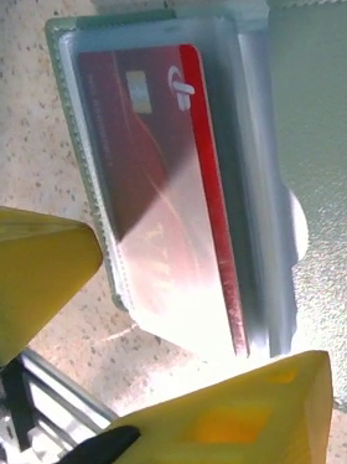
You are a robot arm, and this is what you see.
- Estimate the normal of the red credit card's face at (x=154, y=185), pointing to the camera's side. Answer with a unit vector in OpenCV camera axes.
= (-0.81, 0.32, -0.48)
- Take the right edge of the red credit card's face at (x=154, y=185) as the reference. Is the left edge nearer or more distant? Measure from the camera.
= more distant
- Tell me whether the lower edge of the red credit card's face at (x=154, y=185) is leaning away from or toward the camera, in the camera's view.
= away
